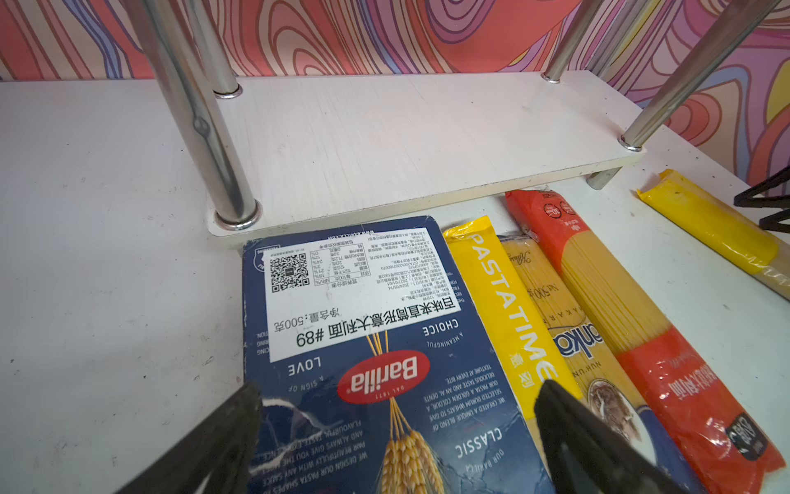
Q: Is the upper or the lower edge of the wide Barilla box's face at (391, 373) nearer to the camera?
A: Lower.
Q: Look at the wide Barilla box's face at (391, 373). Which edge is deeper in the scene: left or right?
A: Right.
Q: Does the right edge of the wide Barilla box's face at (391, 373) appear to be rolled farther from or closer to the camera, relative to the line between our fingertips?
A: Farther.
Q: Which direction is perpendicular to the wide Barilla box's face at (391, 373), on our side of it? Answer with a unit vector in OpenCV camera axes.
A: x=0.18, y=-0.53, z=-0.83
